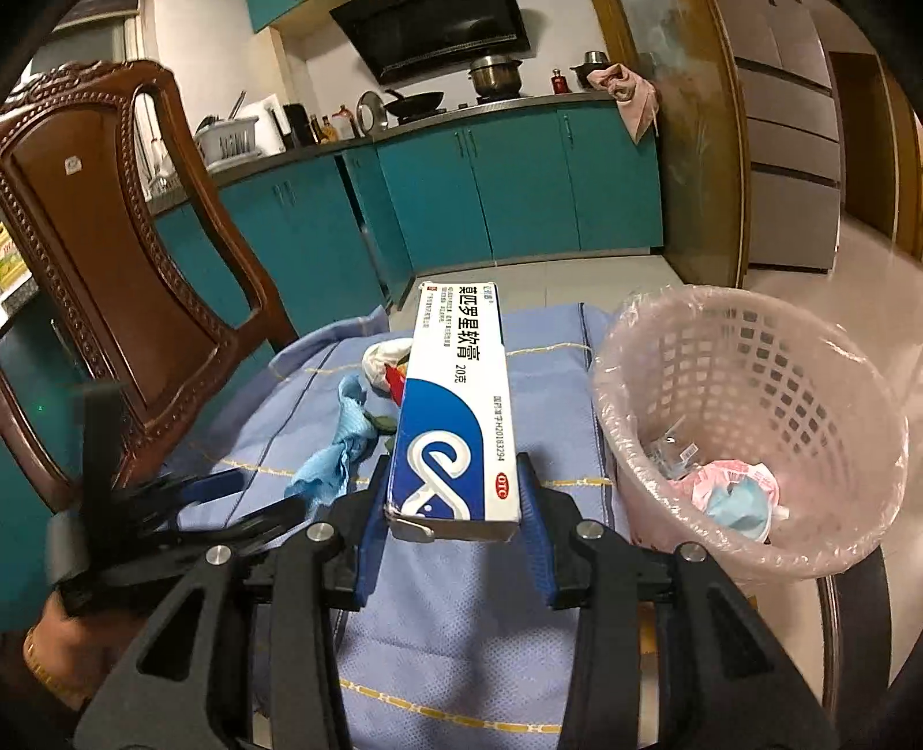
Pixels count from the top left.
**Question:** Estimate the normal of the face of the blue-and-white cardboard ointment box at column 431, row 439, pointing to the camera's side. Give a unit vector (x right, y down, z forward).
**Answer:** x=0.10, y=-0.69, z=-0.72

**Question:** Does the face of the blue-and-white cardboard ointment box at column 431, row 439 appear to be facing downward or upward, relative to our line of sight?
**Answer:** Up

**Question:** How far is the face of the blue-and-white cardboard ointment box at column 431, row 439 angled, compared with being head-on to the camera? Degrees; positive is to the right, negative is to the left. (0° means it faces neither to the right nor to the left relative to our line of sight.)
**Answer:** 2

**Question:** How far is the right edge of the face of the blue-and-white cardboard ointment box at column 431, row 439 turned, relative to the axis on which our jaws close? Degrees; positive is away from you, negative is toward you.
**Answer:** 5

